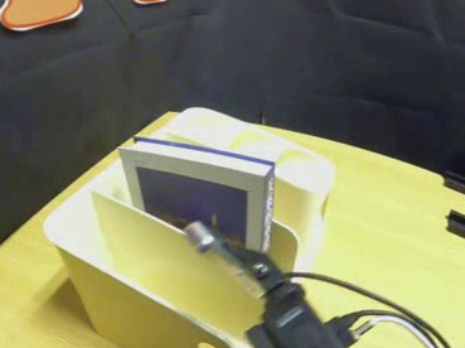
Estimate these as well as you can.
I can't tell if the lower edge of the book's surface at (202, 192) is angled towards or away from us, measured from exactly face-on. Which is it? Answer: Away.
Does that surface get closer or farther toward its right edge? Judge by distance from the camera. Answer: Closer.
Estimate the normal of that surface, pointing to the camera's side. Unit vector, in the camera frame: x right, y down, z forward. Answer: x=-0.43, y=0.42, z=-0.80
